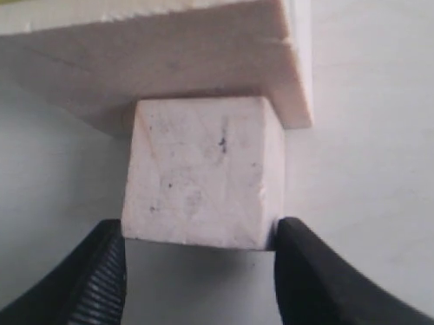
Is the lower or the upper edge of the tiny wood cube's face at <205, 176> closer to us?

Lower.

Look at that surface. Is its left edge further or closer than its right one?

Further.

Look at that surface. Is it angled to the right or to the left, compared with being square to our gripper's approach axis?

Left.

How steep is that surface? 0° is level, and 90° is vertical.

2 deg.

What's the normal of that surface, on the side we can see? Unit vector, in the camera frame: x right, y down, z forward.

x=-0.25, y=-0.19, z=-0.95

